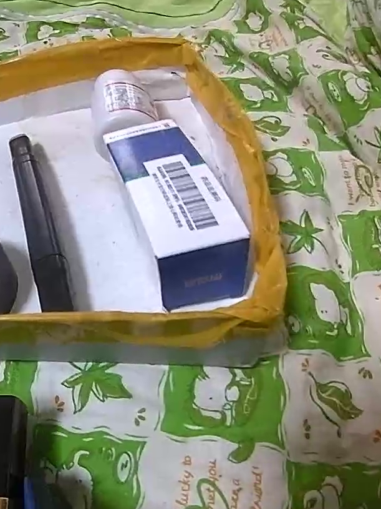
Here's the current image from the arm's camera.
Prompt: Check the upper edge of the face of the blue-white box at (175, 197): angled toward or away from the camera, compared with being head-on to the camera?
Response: Away

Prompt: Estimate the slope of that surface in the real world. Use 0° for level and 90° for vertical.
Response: 2°

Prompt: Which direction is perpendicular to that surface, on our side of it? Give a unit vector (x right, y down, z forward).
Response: [-0.01, -0.63, -0.78]

